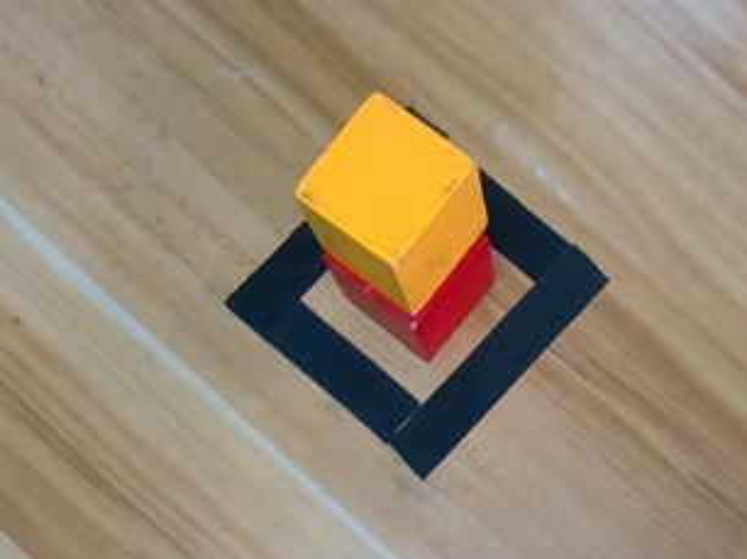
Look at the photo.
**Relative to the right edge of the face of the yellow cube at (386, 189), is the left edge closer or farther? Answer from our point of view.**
Farther.

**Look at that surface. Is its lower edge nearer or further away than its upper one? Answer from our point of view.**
Nearer.

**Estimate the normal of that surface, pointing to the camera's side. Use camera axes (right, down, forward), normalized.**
x=-0.17, y=-0.35, z=-0.92

